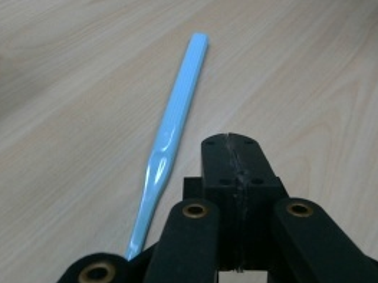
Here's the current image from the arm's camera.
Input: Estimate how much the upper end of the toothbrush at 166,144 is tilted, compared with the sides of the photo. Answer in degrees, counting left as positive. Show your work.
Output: Ends: upper 201,32; lower 130,259
Result: -17
